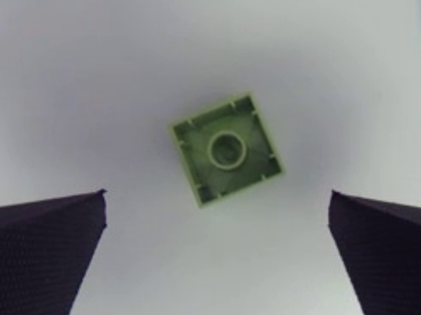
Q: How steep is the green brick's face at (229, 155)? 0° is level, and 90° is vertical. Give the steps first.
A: Normal (right, down, forward): (-0.20, -0.09, -0.97)
Up: (-0.13, -0.07, -0.99)
Result: 5°
